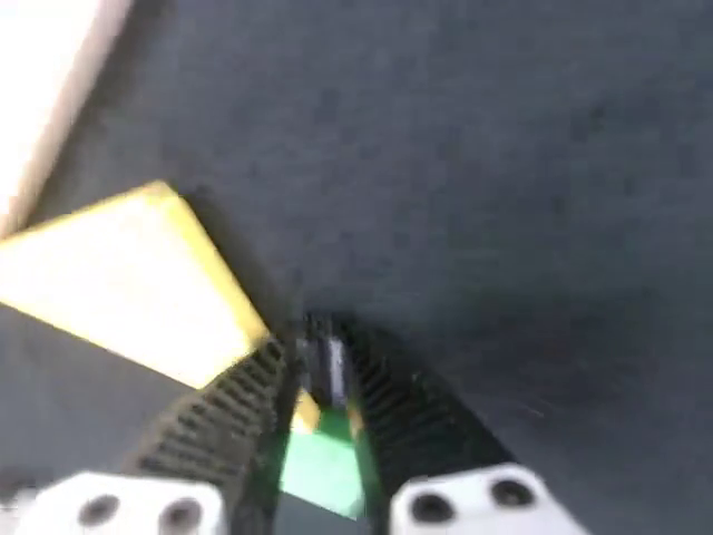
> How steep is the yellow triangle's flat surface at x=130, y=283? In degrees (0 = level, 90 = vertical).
2 degrees
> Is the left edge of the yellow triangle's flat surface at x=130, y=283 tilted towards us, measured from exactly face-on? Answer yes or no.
No
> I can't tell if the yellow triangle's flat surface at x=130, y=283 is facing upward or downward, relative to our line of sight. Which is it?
Down
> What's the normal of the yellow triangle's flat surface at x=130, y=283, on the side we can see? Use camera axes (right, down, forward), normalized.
x=-0.25, y=0.62, z=-0.74
